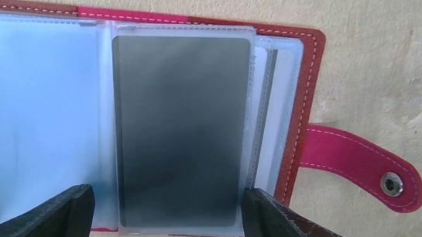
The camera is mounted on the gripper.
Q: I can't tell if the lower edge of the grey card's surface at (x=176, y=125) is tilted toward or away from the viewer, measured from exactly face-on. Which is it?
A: away
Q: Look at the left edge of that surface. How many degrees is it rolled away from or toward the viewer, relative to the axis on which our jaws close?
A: toward by 2°
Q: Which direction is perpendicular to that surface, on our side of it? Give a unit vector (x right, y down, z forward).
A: (0.11, 0.27, -0.96)
